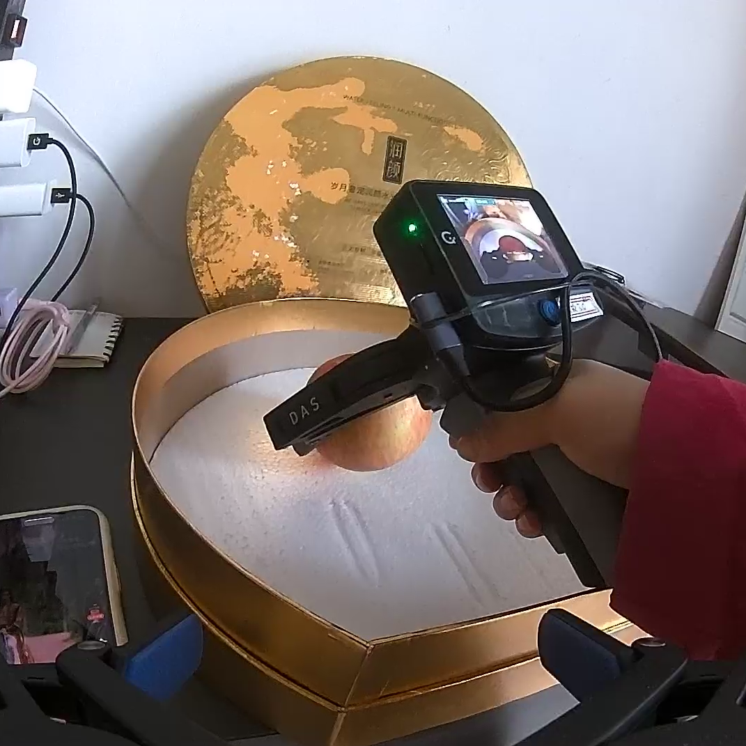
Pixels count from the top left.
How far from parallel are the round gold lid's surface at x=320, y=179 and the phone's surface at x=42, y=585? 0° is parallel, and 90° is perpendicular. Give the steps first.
Normal (right, down, forward): x=0.35, y=0.11, z=-0.93
Other normal: x=0.23, y=-0.89, z=-0.40
Result: 69 degrees

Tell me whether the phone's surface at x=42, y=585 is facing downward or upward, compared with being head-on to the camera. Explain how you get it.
Normal (right, down, forward): x=0.23, y=-0.89, z=-0.40
Result: Up

